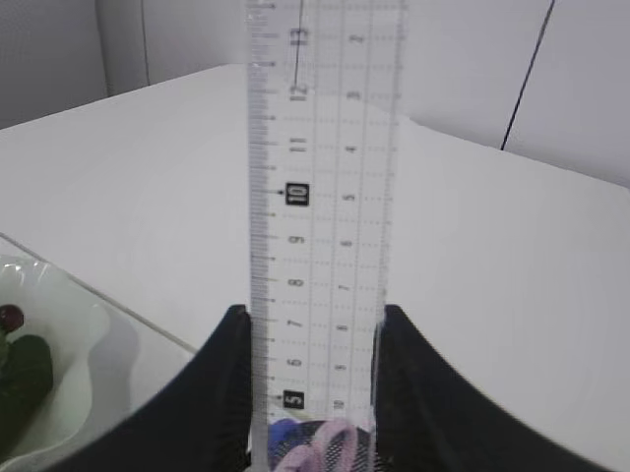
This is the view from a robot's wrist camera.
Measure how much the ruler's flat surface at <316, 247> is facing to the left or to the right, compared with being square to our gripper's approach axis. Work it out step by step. Normal (right, down, forward): [-0.07, 0.30, -0.95]
Fingers: [-0.02, -0.45, 0.89]
Result: 6 deg to the left.
